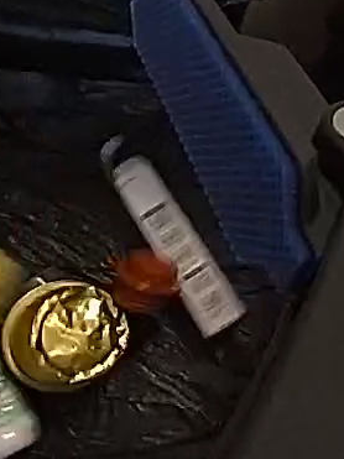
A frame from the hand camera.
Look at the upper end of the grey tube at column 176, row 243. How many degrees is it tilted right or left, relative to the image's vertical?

Left by 33 degrees.

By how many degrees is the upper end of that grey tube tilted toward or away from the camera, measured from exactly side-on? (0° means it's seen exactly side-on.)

Away by 2 degrees.

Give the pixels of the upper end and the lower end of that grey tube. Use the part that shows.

column 122, row 160 and column 229, row 326

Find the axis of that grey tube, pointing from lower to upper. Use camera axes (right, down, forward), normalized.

[-0.54, -0.84, 0.06]

